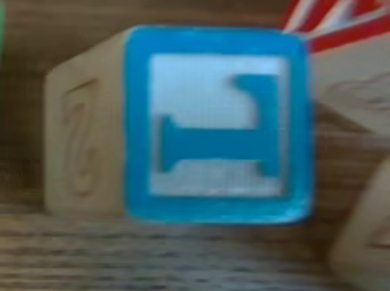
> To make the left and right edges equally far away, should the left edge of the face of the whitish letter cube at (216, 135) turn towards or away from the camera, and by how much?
turn it away from the camera by 33 degrees
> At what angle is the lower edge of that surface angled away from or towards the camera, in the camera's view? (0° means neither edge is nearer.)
towards the camera by 9 degrees
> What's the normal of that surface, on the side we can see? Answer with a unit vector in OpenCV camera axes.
[0.52, -0.11, -0.85]
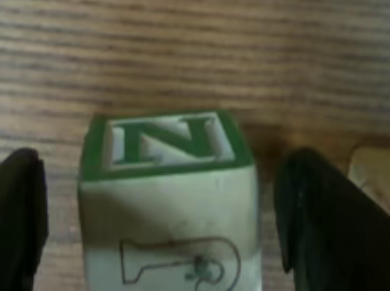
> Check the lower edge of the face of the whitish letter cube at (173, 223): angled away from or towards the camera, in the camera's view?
away from the camera
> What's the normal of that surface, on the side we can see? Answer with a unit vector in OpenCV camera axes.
[0.13, 0.36, -0.92]
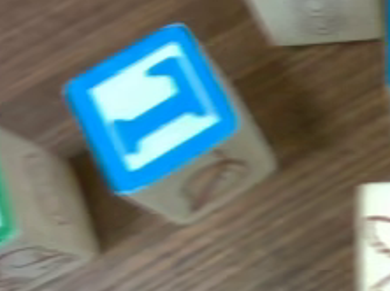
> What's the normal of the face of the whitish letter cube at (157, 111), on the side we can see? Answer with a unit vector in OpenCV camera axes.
[-0.41, -0.31, -0.86]
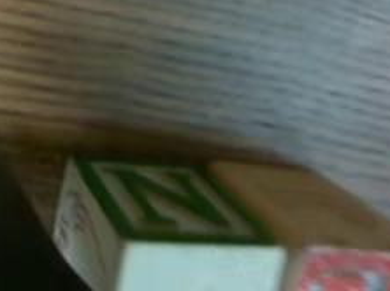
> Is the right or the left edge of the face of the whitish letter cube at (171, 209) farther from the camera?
the right edge
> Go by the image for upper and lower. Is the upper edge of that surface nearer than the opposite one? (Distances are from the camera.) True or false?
false
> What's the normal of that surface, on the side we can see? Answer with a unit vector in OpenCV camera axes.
[0.21, -0.90, -0.39]
